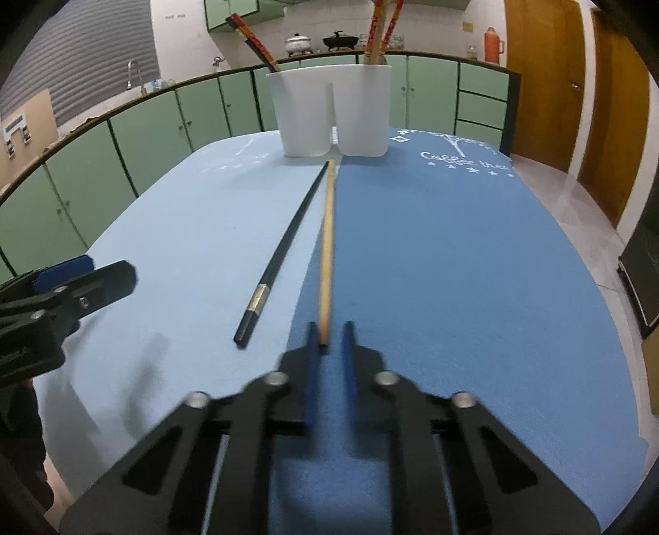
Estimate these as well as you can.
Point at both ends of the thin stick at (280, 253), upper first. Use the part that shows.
(328, 161) and (238, 346)

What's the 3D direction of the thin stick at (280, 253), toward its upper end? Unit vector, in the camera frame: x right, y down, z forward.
[0.19, -0.70, 0.69]

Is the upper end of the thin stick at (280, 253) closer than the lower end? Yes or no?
No

